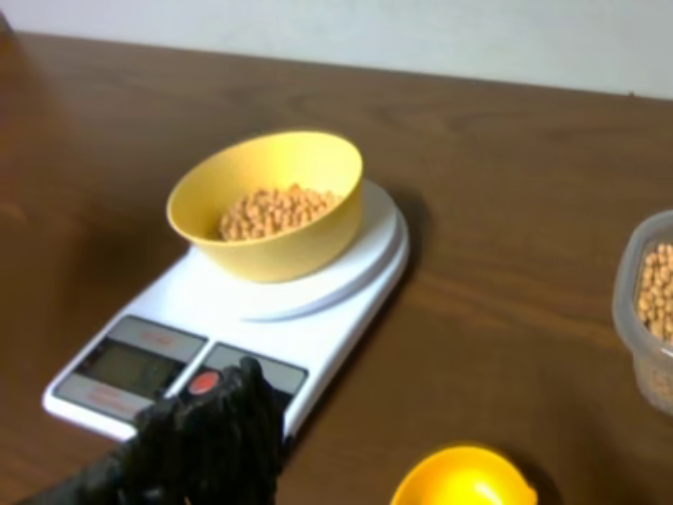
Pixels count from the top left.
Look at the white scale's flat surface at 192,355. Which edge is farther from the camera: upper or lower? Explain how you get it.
Normal (right, down, forward): x=-0.30, y=-0.65, z=-0.70
Result: upper
